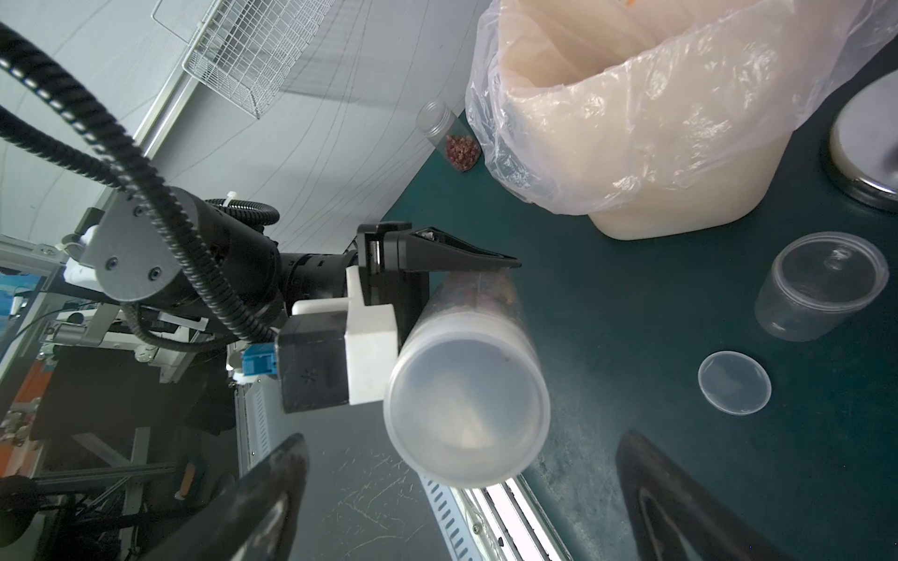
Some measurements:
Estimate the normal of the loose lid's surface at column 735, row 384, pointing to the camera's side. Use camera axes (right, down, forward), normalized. [-0.59, -0.32, -0.74]
